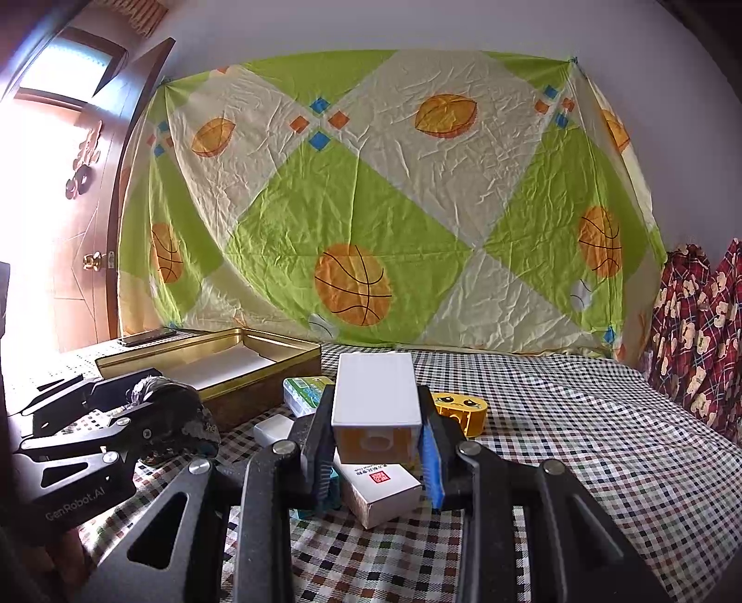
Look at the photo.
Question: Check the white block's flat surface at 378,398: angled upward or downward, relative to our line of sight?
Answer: up

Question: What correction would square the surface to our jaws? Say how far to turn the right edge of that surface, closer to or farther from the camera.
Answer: turn it farther from the camera by 1 degree

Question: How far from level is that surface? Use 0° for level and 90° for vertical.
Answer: 25 degrees

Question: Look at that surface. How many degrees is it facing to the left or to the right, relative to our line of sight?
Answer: 0 degrees

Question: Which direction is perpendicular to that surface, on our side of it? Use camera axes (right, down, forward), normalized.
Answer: x=-0.01, y=-0.85, z=-0.53

